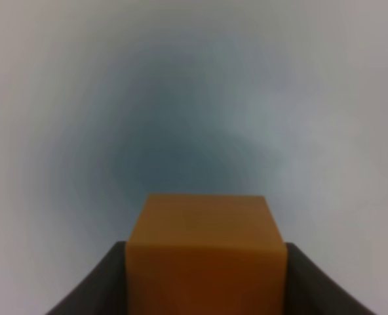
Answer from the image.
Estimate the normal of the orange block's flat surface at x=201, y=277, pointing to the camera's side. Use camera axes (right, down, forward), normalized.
[-0.03, 0.15, -0.99]
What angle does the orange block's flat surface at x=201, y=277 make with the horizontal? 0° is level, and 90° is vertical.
1 deg
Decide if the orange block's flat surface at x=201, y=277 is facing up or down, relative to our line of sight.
down
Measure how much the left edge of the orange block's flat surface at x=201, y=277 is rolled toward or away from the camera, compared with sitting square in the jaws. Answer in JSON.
{"direction": "away", "degrees": 2}
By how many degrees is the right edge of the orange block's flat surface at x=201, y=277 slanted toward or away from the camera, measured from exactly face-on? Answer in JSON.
{"direction": "toward", "degrees": 1}
